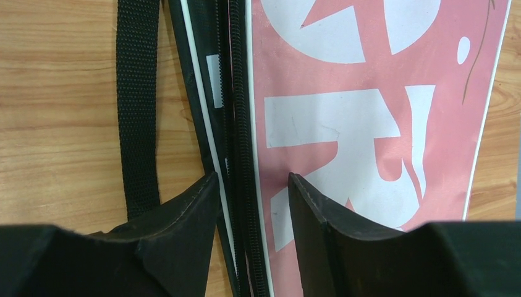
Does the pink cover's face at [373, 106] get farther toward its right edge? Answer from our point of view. yes
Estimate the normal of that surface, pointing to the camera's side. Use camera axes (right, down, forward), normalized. (0.34, 0.15, -0.93)
